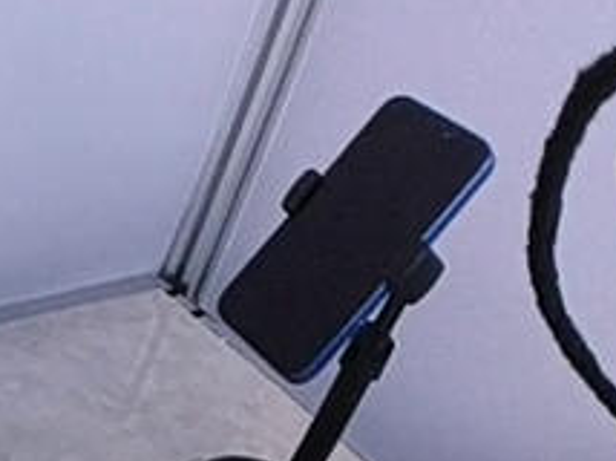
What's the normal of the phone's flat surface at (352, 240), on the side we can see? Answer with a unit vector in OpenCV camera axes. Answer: [-0.46, -0.49, -0.74]
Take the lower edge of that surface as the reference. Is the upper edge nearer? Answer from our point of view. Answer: No
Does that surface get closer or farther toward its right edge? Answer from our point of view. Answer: Closer
